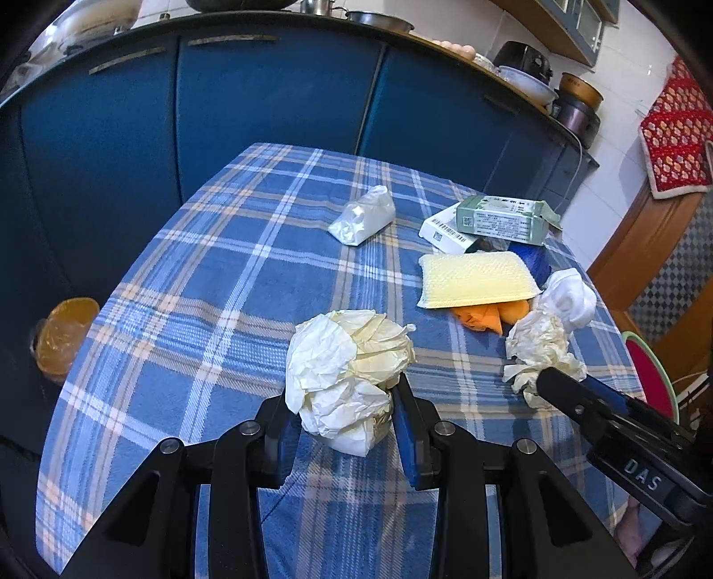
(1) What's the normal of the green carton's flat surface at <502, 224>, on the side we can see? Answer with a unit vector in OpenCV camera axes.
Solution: [-0.61, 0.44, -0.66]
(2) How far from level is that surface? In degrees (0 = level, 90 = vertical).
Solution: 88°
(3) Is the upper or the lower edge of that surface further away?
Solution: lower
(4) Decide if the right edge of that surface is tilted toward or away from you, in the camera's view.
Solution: toward
